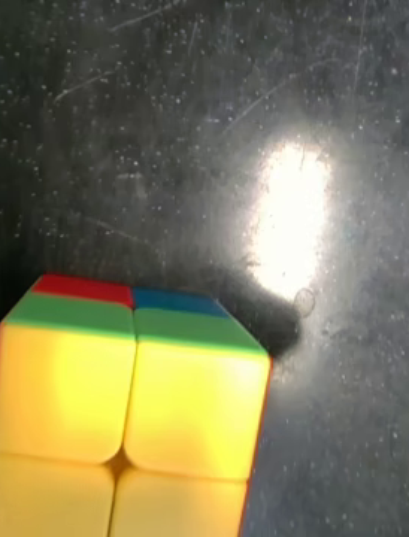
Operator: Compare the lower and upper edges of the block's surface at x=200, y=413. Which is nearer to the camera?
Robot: upper
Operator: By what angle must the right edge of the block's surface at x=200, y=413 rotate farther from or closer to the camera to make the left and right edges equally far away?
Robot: turn it 10° closer to the camera
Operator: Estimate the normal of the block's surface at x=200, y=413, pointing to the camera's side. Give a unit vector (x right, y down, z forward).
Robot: [0.18, 0.14, -0.97]
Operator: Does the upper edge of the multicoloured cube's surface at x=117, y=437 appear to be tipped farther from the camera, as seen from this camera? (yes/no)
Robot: no
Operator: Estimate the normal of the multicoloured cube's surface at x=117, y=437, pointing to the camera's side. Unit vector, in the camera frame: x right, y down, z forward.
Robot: [0.18, 0.14, -0.97]
